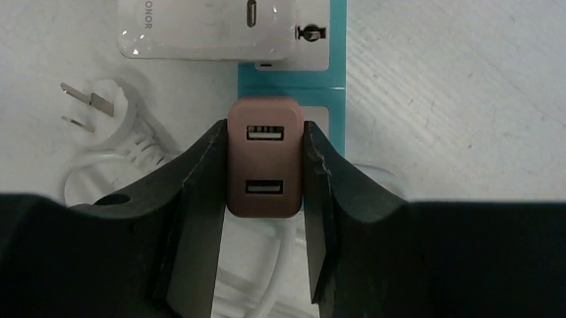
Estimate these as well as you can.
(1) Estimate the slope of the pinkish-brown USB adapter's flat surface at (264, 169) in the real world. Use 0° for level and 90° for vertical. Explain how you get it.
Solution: Normal (right, down, forward): [-0.01, 0.25, -0.97]
Up: [-0.05, 0.25, -0.97]
Result: 2 degrees
